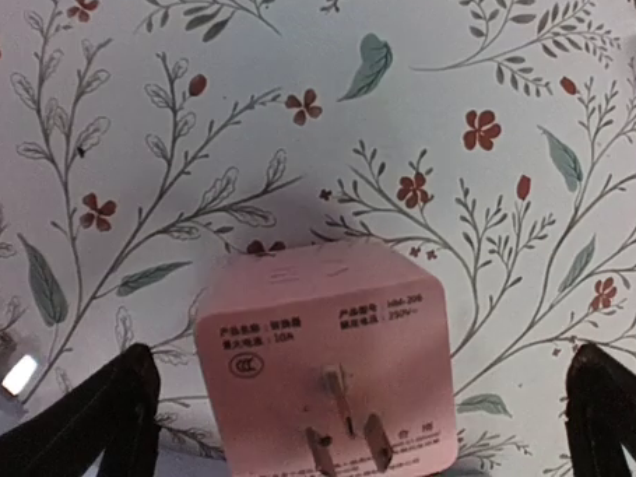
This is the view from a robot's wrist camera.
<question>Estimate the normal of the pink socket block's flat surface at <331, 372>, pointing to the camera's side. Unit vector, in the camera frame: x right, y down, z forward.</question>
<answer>[0.14, 0.14, -0.98]</answer>
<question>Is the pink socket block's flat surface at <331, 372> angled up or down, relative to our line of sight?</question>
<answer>down</answer>
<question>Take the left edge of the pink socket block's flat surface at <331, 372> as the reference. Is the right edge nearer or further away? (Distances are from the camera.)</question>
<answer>further away</answer>
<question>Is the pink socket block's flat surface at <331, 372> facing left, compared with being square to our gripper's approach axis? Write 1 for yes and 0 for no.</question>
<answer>0</answer>
